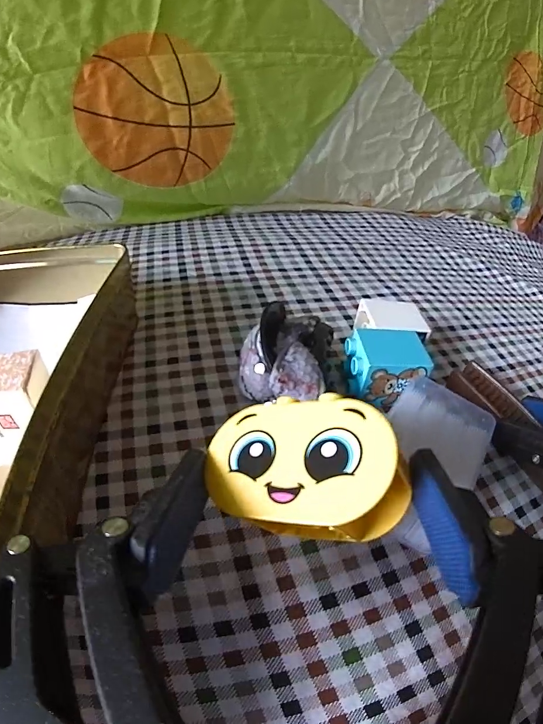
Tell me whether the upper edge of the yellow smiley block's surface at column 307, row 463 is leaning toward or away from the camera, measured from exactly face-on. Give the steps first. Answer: Normal (right, down, forward): [-0.38, -0.63, -0.68]
Result: Away
